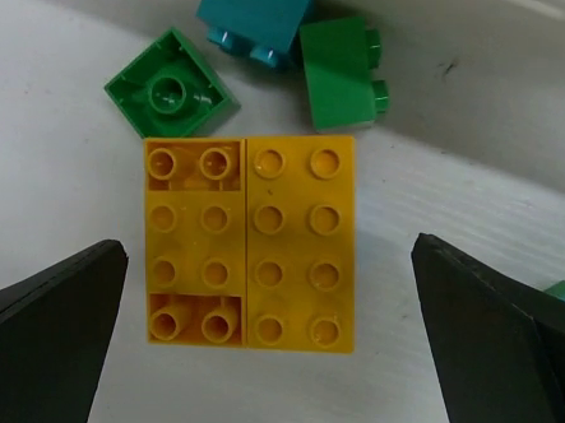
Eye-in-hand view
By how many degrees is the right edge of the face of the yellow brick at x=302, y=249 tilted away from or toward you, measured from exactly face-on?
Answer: 5° toward
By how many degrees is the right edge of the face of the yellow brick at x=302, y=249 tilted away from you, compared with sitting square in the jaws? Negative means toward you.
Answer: -7
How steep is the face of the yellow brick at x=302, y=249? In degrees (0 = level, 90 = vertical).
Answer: 1°
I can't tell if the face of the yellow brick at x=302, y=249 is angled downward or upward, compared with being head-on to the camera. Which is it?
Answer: Down
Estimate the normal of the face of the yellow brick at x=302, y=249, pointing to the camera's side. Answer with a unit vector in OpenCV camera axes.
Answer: [-0.13, 0.09, -0.99]
